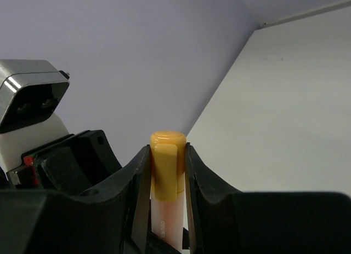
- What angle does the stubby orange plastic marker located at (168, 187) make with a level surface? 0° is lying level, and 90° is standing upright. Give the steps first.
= Ends: upper (168, 131); lower (167, 252)
Axis, lower to upper (right, down, forward): [0.02, -0.92, -0.39]
Up: [-0.72, -0.52, -0.47]
Result: 40 degrees
